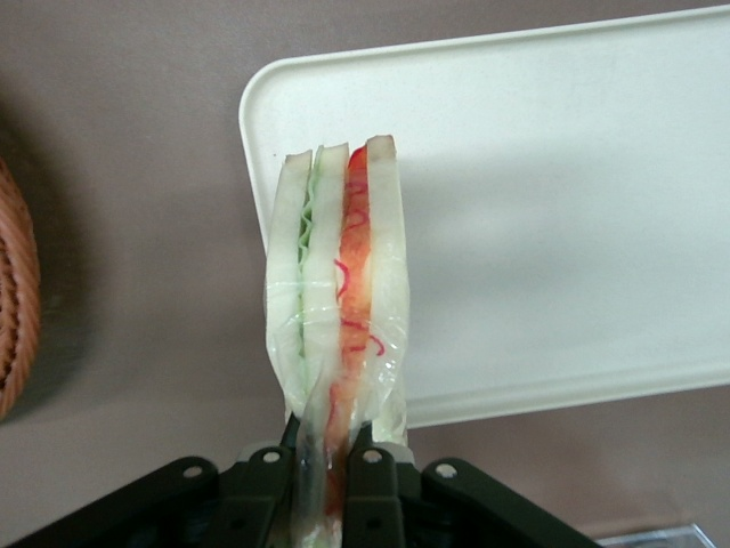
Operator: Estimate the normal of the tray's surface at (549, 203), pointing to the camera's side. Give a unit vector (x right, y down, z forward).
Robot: [0.06, 0.34, -0.94]
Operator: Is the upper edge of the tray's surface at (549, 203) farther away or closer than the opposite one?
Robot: closer
